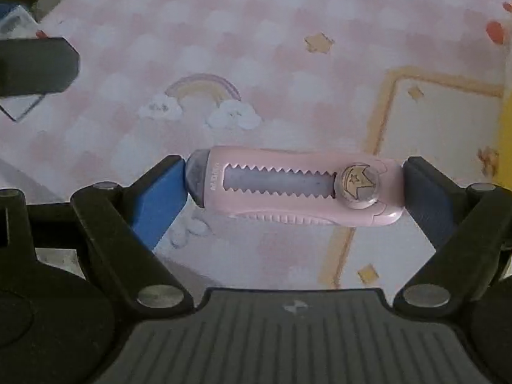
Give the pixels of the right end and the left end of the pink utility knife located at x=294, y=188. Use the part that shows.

x=404, y=194 and x=185, y=177

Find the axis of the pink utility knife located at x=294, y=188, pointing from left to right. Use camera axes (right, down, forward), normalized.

[1.00, 0.09, -0.04]

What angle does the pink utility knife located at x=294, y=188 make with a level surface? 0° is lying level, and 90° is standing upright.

6 deg

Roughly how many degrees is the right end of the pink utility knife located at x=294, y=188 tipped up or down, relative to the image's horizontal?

4 deg down

